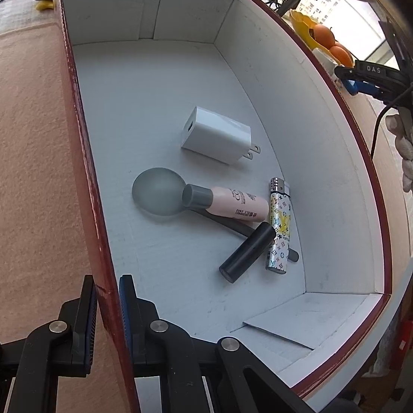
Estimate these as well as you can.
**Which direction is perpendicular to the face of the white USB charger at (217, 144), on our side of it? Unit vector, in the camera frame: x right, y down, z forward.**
x=-0.14, y=0.91, z=-0.40

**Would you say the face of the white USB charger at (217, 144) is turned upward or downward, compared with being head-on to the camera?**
Downward

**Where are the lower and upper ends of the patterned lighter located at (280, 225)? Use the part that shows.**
(277, 273) and (279, 177)

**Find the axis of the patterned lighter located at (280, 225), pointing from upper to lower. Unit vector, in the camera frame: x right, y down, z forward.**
x=-0.12, y=0.90, z=-0.43

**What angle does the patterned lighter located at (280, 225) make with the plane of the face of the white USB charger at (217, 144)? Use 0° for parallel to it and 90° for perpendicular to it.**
88°

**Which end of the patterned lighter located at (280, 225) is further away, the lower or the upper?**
The upper end

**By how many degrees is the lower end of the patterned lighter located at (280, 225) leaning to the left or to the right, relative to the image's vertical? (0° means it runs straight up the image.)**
To the left by 1°

